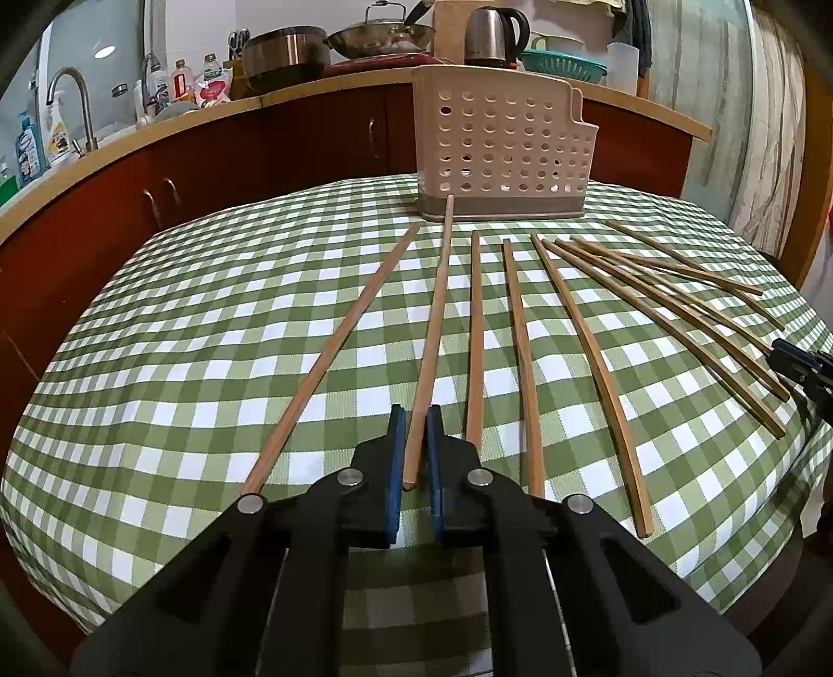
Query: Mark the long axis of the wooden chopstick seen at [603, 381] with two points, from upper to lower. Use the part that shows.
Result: [532, 234] and [646, 537]
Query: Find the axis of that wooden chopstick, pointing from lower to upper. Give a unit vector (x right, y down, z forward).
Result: [0.05, -0.69, 0.72]
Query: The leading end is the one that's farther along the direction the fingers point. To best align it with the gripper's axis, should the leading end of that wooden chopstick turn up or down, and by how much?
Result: Turn it down by 28 degrees.
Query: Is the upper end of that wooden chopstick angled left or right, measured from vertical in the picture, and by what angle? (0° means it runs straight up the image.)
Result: Left by 21 degrees.
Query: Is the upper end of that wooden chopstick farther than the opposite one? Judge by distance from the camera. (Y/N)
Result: Y
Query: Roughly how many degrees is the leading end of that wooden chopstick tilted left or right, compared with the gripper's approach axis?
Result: Right by 4 degrees.
